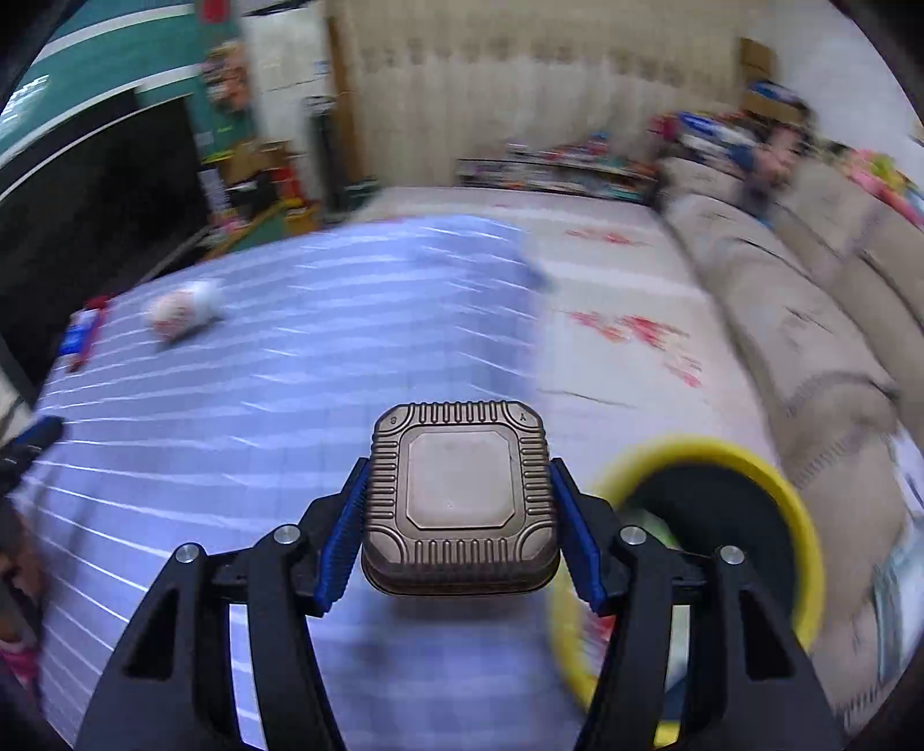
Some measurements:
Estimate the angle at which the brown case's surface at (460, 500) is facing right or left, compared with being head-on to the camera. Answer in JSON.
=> {"direction": "left", "degrees": 1}
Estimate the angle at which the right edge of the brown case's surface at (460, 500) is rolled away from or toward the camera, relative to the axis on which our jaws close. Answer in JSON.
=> {"direction": "toward", "degrees": 1}
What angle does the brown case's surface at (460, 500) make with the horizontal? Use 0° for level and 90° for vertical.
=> 6 deg.
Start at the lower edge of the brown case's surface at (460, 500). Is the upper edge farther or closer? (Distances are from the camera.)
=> Farther.
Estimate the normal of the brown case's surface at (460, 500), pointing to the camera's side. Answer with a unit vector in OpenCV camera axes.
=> [-0.01, -0.59, -0.81]
